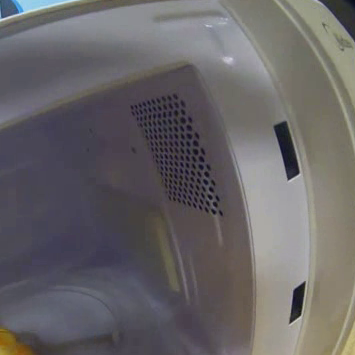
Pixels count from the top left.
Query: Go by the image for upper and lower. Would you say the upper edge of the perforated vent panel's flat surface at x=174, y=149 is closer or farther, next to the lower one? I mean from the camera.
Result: Closer
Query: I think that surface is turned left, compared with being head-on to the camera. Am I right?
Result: Yes
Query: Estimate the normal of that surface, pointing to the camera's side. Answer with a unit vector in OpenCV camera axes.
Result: (-0.82, 0.34, -0.46)
